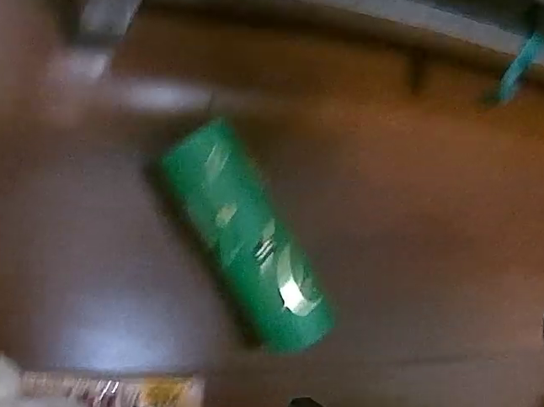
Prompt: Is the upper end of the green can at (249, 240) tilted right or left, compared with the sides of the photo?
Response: Left.

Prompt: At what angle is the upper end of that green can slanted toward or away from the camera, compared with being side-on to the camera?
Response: Toward the camera by 9°.

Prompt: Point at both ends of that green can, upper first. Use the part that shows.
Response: (192, 133) and (303, 349)

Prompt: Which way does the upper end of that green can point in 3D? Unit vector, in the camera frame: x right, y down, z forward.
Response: x=-0.46, y=-0.88, z=-0.11

